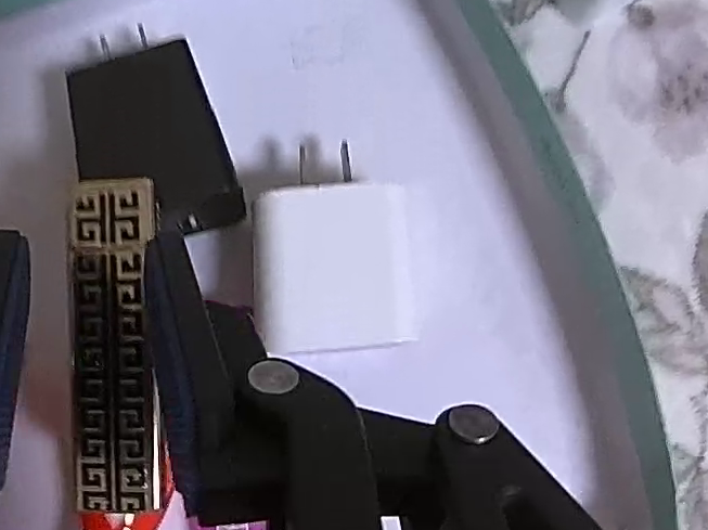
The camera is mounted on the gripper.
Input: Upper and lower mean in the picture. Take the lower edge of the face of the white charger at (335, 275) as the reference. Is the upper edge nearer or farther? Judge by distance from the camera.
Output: Farther
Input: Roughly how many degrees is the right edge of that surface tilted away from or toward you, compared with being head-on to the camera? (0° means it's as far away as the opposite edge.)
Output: 7 degrees away from me
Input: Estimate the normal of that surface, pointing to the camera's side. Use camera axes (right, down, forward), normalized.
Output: [0.14, -0.16, -0.98]
